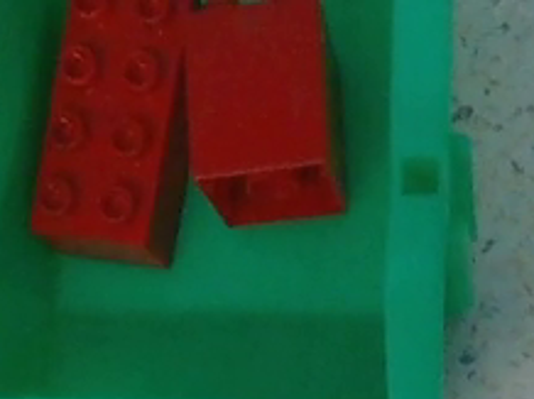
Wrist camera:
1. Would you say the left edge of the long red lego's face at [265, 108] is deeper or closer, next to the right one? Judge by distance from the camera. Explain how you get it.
Normal (right, down, forward): [-0.21, -0.37, -0.90]
Result: deeper
